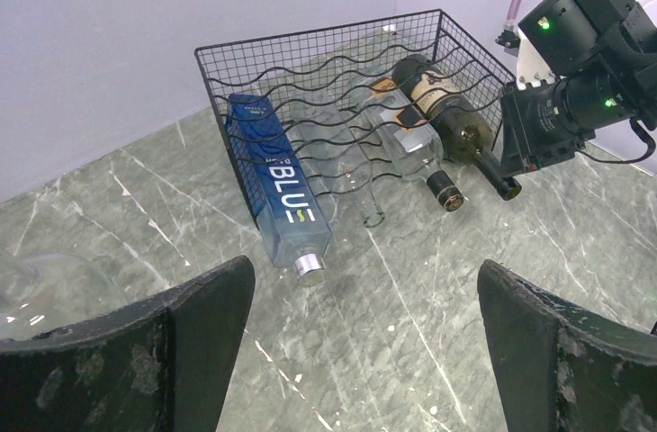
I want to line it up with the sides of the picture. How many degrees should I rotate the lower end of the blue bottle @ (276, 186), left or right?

turn it left by 22 deg

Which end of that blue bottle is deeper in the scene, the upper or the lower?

upper

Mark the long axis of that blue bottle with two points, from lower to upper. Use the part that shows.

(311, 273) and (239, 92)

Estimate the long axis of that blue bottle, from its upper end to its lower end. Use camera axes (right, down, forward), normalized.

(0.34, 0.72, -0.60)

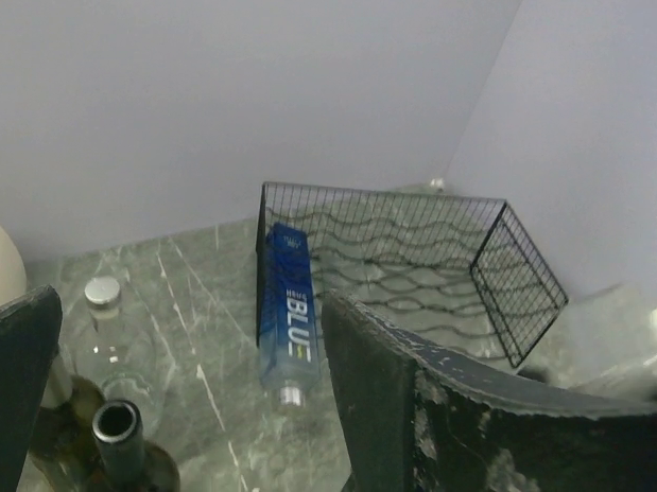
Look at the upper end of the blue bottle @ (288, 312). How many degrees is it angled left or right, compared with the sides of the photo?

left by 1 deg

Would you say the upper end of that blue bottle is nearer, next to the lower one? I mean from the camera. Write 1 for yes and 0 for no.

0

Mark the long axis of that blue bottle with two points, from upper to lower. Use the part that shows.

(286, 222) and (290, 406)

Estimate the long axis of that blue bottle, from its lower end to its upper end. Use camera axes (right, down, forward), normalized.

(-0.08, -0.68, 0.73)

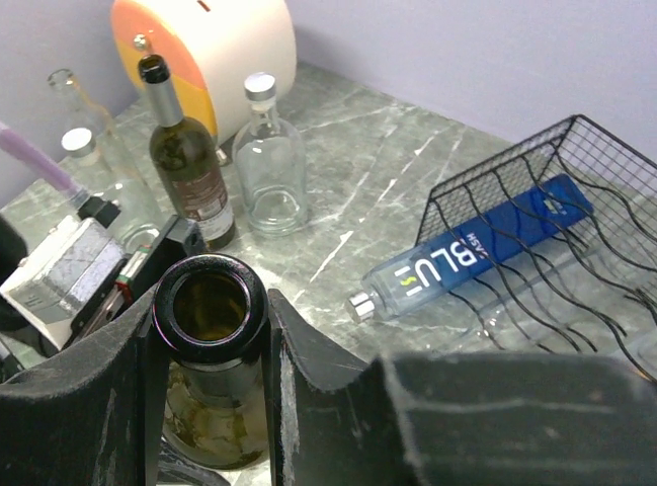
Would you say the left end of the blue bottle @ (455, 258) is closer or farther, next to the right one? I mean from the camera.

closer

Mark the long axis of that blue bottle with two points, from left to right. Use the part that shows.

(351, 314) and (580, 190)

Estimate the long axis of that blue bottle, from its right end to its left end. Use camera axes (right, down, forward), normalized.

(-0.84, 0.43, -0.32)

